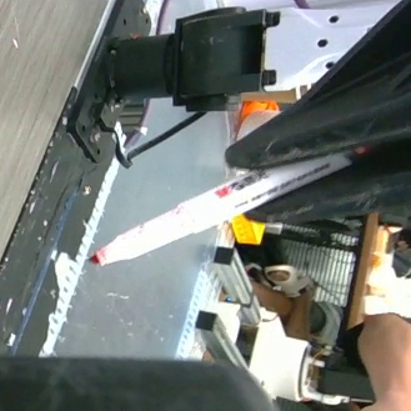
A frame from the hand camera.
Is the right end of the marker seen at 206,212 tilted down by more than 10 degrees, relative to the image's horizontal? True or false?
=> false
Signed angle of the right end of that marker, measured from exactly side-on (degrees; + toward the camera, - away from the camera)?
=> -20
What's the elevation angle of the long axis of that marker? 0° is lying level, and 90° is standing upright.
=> 43 degrees
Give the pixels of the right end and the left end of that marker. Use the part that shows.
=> 347,151 and 91,261
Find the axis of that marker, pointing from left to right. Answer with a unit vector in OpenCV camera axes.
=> [0.85, -0.42, 0.33]
